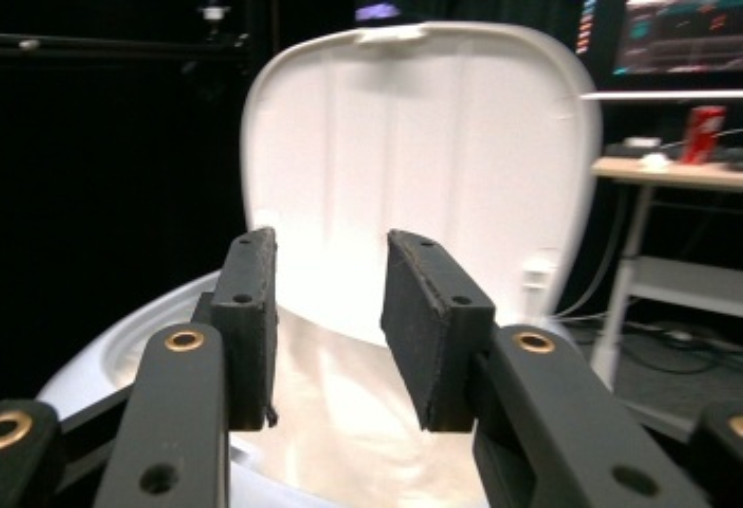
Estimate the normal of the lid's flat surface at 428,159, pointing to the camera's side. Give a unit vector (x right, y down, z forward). x=-0.43, y=0.27, z=-0.86
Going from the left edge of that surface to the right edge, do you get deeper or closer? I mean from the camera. closer
